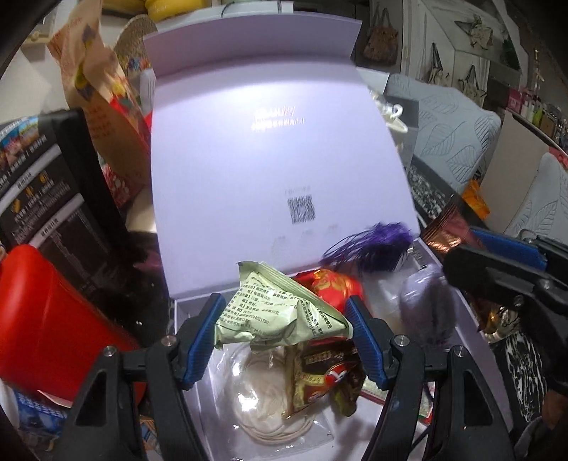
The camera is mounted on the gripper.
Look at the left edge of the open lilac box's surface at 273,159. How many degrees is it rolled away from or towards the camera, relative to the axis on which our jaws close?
7 degrees towards
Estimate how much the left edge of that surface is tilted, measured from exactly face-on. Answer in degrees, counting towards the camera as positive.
6
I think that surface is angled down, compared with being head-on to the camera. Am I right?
No
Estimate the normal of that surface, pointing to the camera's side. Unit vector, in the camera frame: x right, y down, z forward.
(0.14, -0.11, -0.98)
